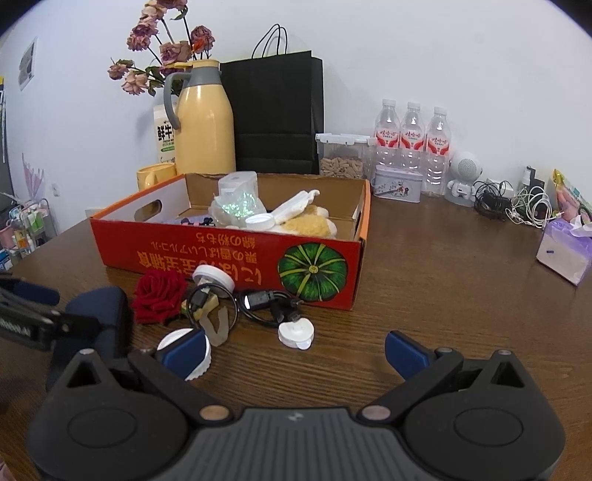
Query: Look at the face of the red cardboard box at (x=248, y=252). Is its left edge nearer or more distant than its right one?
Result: More distant
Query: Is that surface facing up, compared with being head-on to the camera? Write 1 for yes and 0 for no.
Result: 0
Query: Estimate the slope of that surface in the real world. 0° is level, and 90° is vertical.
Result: 87 degrees
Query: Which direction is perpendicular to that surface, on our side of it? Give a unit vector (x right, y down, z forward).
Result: x=-0.25, y=0.46, z=-0.85
